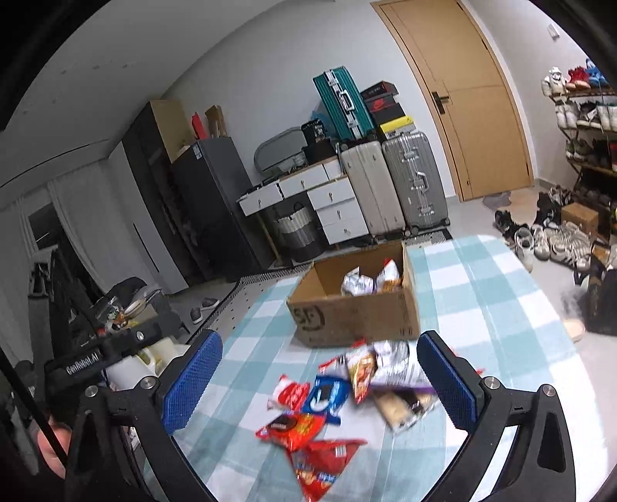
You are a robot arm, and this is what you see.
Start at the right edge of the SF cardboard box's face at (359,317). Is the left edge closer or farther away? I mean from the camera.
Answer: Farther away
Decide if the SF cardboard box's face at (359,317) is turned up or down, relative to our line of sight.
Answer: Down
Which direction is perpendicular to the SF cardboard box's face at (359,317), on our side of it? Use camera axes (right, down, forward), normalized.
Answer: x=-0.34, y=0.43, z=-0.83
